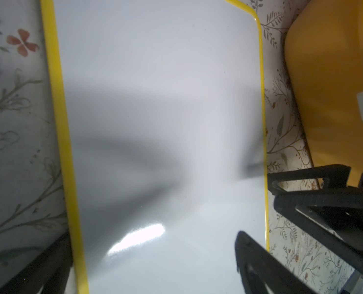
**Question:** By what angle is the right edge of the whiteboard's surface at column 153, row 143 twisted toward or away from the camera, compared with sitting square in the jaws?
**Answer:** 29 deg away

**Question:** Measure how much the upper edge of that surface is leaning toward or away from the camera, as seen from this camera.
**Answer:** 3 deg toward

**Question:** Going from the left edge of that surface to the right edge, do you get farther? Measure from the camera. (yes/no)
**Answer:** Yes

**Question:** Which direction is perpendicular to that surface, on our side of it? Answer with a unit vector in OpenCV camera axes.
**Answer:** x=0.62, y=0.06, z=-0.78

